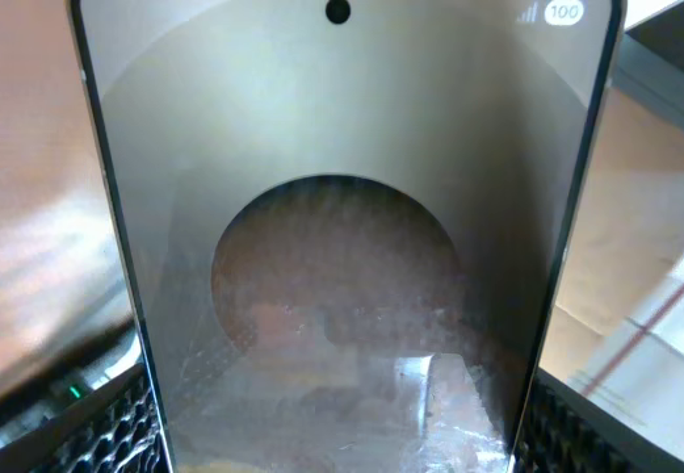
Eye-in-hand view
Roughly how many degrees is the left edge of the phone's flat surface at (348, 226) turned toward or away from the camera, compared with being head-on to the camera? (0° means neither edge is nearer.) 2° away
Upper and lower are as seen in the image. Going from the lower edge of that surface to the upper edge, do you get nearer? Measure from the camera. Yes
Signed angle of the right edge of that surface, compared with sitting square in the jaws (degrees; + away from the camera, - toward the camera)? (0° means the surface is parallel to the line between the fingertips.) -3
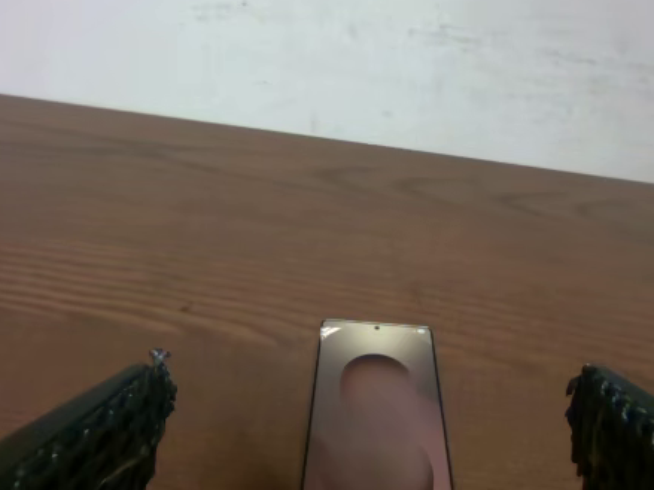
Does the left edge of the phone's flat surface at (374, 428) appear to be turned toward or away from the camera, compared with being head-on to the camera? Toward
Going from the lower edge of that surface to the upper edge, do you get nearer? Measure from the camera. No
